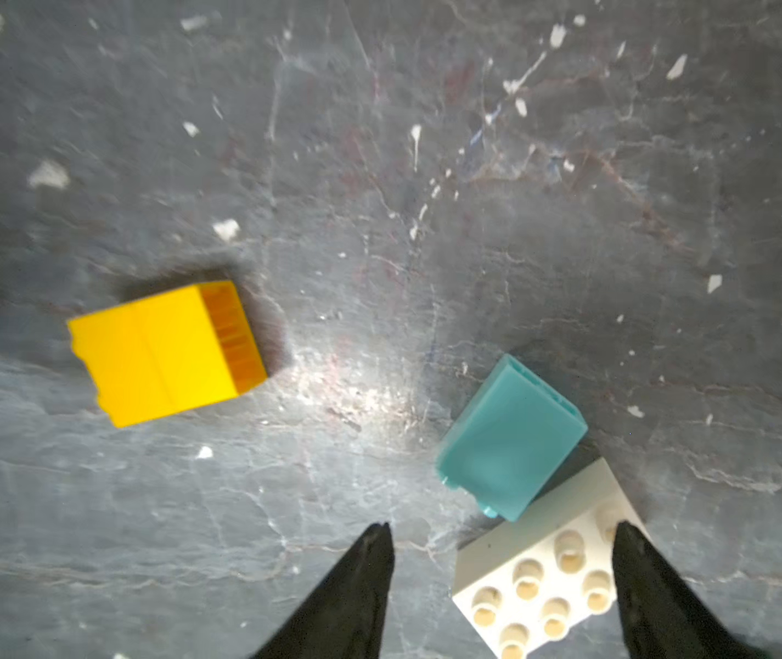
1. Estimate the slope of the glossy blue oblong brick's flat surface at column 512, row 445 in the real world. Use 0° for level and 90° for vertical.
2 deg.
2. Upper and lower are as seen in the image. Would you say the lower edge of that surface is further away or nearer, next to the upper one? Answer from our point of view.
Further away.
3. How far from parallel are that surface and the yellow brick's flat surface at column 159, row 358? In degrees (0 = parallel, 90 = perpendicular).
1 deg.
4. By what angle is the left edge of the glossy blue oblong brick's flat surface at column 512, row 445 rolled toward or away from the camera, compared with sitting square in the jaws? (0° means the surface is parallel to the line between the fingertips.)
Toward by 1 deg.
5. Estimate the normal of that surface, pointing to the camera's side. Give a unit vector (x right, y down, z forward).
x=-0.28, y=0.17, z=-0.94
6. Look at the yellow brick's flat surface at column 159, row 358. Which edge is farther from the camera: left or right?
Left.
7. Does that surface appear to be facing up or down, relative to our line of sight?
Down.
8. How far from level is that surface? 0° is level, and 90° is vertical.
2 deg.
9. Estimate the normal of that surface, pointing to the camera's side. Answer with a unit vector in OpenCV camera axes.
x=-0.27, y=0.16, z=-0.95
